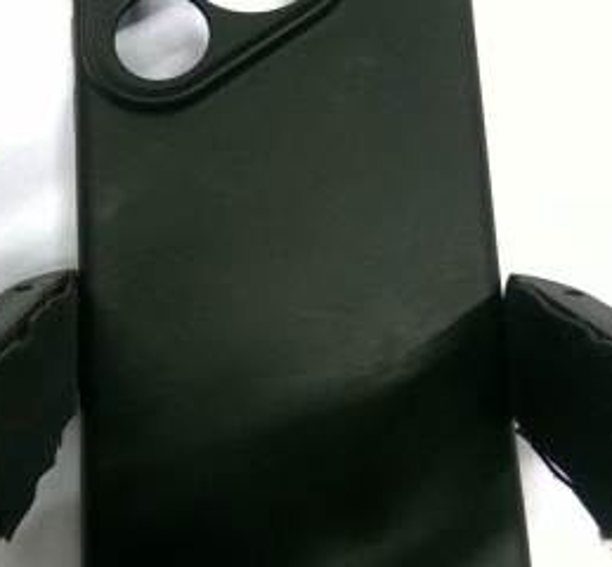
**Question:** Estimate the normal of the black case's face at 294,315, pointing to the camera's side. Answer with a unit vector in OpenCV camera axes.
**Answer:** [0.09, -0.10, -0.99]

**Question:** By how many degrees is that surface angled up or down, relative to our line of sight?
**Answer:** Up by 2 degrees.

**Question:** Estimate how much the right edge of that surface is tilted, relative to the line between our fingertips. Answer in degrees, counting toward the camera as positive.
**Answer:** 2

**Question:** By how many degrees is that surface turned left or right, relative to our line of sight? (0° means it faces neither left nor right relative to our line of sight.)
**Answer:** Right by 4 degrees.

